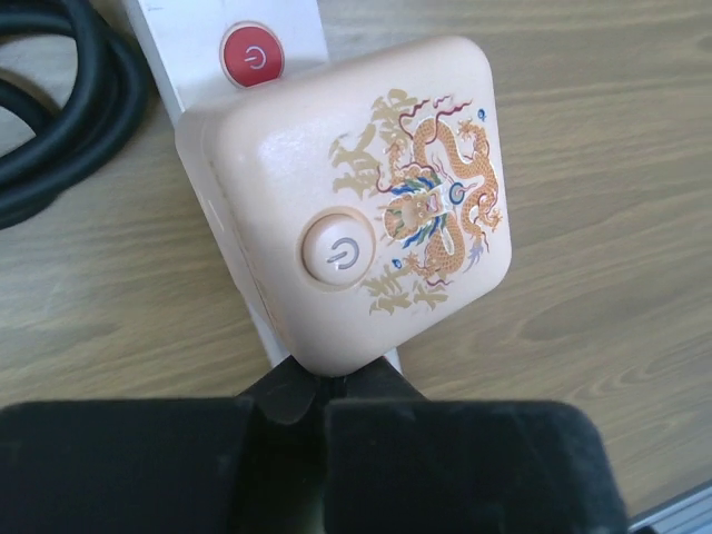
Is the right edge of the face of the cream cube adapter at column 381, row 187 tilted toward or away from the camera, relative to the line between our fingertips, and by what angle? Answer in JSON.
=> {"direction": "away", "degrees": 29}
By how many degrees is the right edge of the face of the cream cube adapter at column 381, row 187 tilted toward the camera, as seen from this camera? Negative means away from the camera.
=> -31
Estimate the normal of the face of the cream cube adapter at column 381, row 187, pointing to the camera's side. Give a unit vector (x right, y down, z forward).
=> (0.47, 0.17, -0.87)
